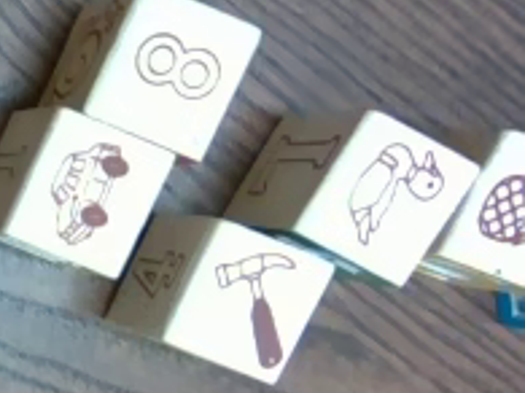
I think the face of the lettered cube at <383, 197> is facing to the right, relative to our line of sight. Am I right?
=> yes
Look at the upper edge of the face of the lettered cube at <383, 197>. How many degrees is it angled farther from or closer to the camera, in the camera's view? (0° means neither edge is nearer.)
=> 3° closer to the camera
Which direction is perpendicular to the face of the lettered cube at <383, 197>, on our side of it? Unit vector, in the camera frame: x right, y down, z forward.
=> x=0.55, y=0.03, z=-0.83
